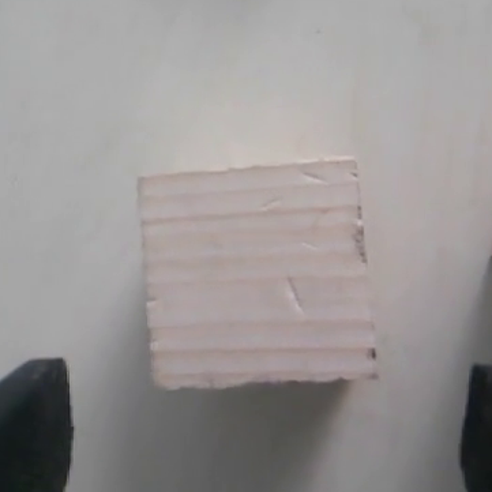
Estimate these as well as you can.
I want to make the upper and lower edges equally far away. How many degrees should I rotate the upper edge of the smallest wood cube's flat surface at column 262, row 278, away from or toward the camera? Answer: 0°.
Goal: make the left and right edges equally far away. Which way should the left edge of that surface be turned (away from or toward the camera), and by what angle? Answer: Turn it toward the camera by 6°.
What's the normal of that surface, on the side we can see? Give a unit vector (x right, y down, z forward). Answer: (-0.13, -0.05, -0.99)
